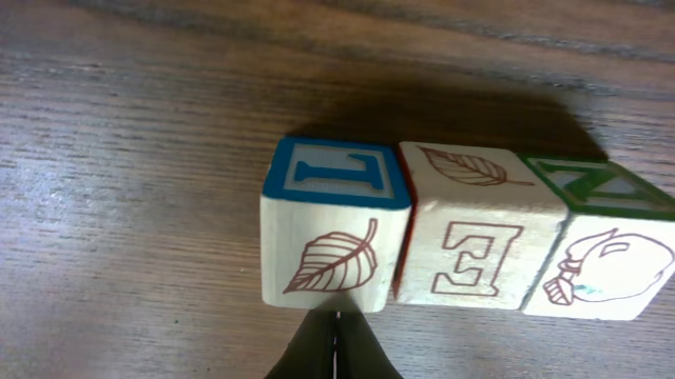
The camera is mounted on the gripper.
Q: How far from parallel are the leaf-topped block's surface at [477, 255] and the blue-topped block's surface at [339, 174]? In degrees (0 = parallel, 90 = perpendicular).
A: 88 degrees
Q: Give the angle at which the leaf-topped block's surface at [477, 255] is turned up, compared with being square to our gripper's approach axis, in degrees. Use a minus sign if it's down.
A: -5
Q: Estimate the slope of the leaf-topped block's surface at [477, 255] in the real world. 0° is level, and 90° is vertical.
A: 0 degrees
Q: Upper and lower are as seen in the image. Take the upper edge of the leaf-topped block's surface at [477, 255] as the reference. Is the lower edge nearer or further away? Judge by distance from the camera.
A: Further away
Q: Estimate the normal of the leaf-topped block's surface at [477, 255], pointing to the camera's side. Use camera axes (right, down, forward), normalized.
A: (0.00, 0.49, -0.87)
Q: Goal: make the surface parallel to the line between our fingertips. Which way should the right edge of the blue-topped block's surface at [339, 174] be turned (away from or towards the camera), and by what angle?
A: Turn it 5 degrees towards the camera
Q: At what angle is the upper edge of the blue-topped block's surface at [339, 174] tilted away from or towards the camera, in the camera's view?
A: 61 degrees away from the camera
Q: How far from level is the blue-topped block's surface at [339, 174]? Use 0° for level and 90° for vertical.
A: 88 degrees
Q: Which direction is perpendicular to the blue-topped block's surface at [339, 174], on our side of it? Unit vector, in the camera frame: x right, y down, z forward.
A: (0.09, -0.85, -0.52)
